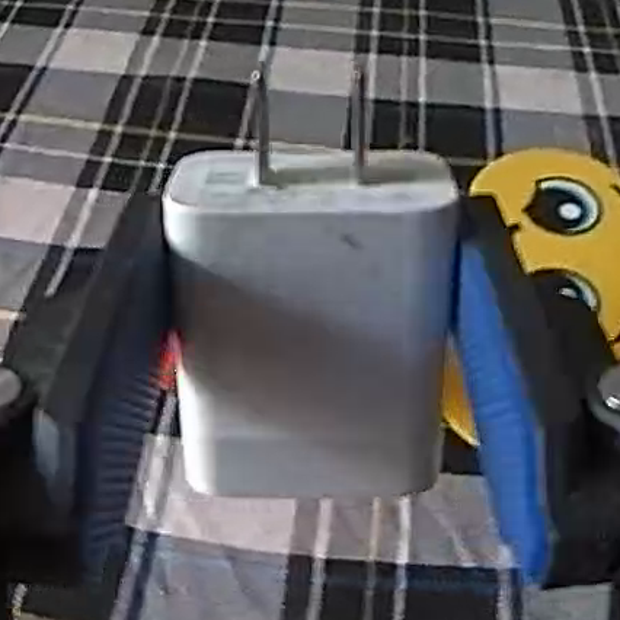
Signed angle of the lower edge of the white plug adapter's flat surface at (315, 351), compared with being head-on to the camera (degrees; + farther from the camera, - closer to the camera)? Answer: 37
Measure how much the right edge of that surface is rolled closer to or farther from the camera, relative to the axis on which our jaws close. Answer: 2 degrees closer to the camera
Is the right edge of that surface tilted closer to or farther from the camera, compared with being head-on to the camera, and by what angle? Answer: 1 degree closer to the camera
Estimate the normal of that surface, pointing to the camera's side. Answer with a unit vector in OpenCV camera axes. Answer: x=-0.02, y=0.57, z=-0.82
